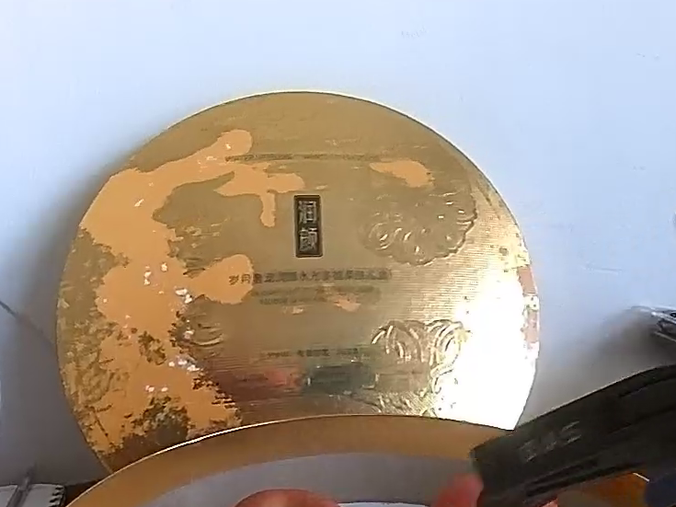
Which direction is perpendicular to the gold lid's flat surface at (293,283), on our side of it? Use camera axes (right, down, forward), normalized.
[0.22, -0.23, -0.95]

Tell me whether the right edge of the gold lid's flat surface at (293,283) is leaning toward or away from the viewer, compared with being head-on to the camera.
Away

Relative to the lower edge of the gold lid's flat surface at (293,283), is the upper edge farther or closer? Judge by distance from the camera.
Farther

